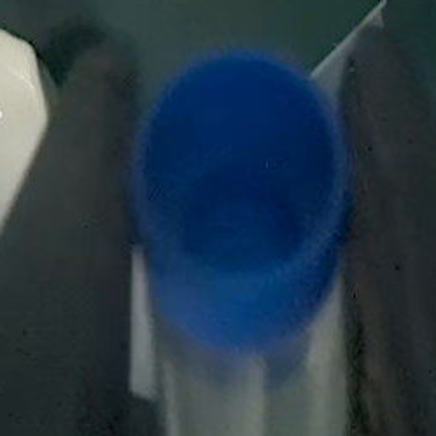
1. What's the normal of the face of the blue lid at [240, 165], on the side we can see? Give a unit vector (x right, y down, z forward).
x=0.01, y=0.48, z=-0.88
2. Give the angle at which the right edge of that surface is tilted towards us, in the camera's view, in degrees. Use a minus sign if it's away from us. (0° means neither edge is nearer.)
-2
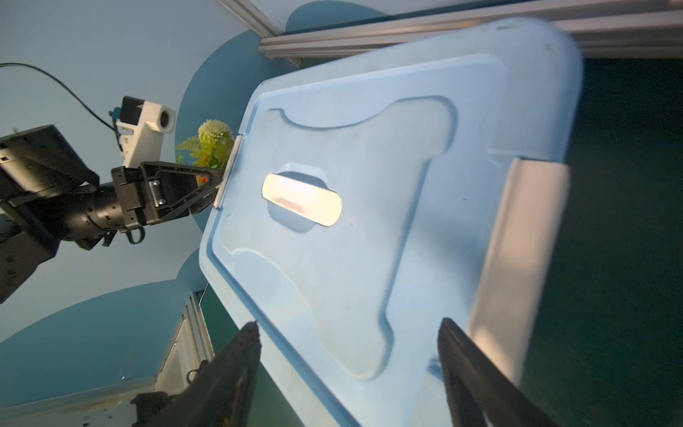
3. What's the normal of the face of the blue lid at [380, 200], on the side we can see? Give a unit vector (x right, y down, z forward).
x=-0.66, y=-0.17, z=-0.73
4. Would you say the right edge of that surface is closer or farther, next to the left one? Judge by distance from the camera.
closer
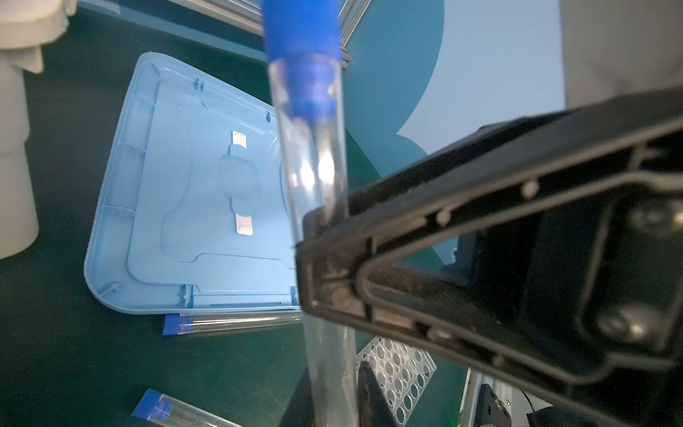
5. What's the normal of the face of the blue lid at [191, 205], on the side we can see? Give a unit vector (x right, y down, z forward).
x=0.62, y=-0.54, z=-0.57
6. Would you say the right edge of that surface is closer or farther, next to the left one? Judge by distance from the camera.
farther
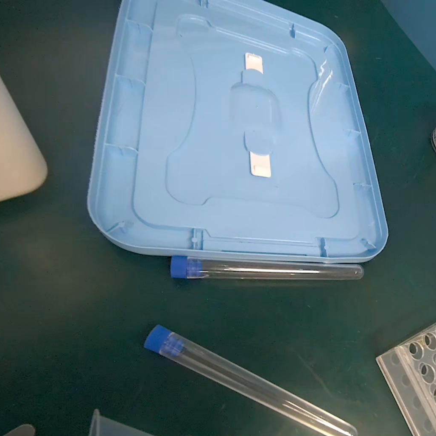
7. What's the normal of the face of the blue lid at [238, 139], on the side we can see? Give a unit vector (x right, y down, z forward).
x=0.03, y=-0.55, z=-0.84
